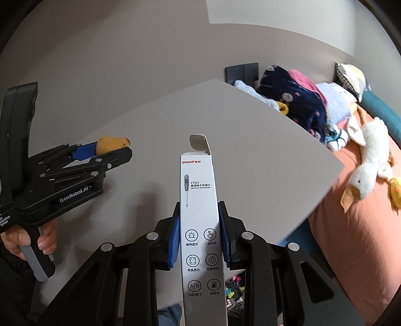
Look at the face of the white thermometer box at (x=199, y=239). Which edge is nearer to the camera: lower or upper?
The lower edge

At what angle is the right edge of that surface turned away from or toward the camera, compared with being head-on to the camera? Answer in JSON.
{"direction": "away", "degrees": 2}

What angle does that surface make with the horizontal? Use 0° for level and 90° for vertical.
9°

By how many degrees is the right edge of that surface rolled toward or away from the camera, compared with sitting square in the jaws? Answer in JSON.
{"direction": "away", "degrees": 1}

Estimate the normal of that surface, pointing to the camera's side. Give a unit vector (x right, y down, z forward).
[0.03, -0.61, -0.79]

